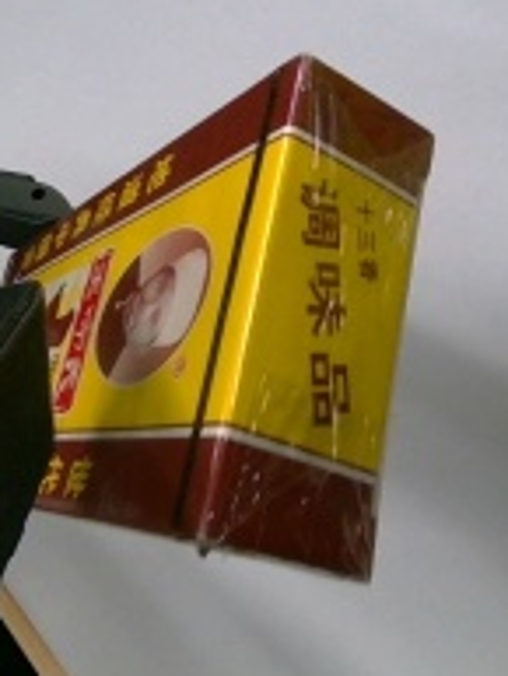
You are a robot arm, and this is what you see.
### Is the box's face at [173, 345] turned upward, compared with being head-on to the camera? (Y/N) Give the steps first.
Normal (right, down, forward): [-0.79, -0.30, -0.54]
Result: Y

